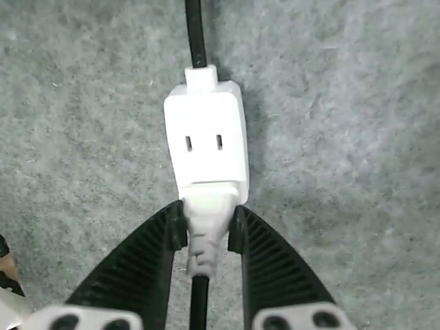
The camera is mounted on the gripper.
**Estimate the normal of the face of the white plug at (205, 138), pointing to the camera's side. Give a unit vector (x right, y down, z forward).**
x=-0.12, y=0.47, z=-0.87

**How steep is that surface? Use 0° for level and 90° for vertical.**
3 degrees

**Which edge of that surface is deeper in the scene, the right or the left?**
left

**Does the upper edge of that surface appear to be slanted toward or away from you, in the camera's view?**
toward

